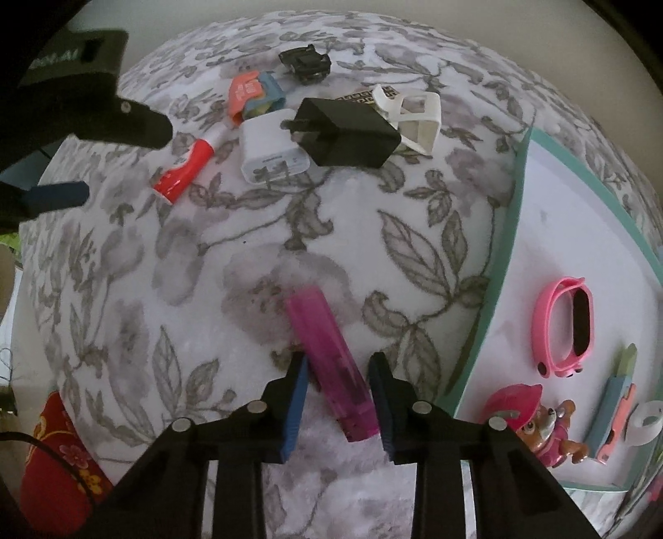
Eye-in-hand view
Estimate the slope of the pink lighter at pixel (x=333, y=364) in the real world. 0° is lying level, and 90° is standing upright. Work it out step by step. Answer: Ends: upper (x=298, y=290); lower (x=369, y=437)
Axis, lower to upper (right, down, forward): (-0.42, -0.85, 0.32)
Up: (-0.07, -0.30, -0.95)
Result: 1 degree
